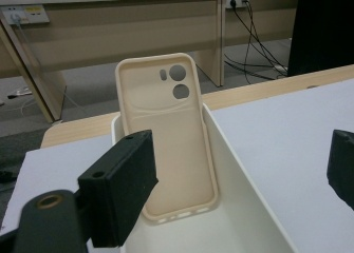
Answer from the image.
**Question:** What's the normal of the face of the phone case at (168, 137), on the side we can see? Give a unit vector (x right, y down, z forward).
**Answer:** [0.00, -0.01, -1.00]

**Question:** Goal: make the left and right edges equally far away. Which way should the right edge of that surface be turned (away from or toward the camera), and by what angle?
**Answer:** turn it away from the camera by 2 degrees

